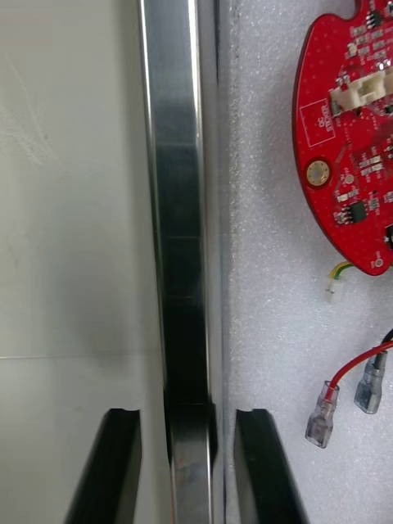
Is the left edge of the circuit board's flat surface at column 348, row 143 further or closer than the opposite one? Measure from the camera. closer
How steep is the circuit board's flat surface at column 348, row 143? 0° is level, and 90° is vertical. 11 degrees
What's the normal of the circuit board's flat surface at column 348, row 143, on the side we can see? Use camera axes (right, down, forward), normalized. (0.16, 0.25, -0.95)
